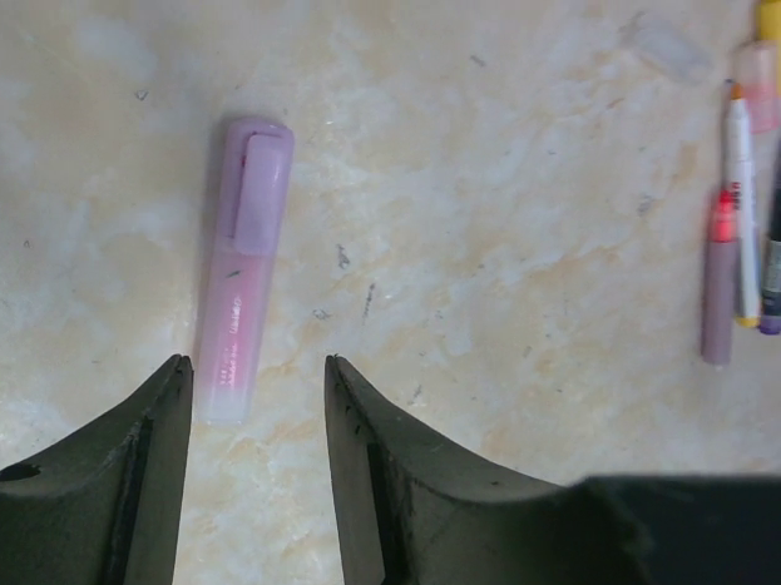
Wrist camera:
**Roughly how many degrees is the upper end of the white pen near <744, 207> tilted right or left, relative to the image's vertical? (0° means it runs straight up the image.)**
Left by 4 deg.

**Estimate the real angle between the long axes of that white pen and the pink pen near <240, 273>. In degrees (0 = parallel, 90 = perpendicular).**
35 deg.

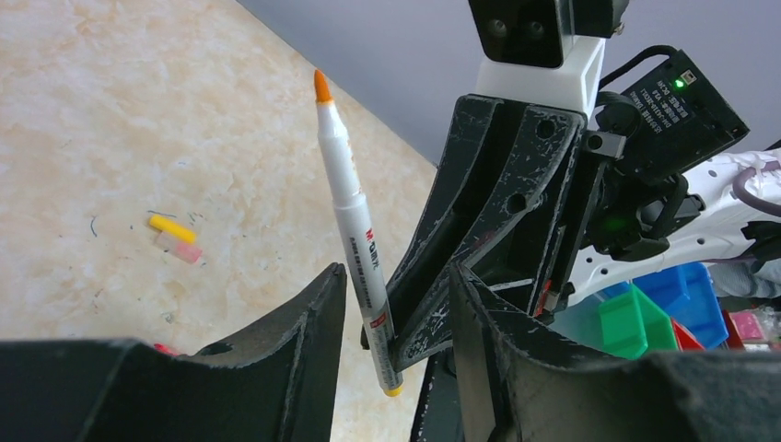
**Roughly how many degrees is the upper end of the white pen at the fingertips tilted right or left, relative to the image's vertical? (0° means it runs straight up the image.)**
Left by 13 deg.

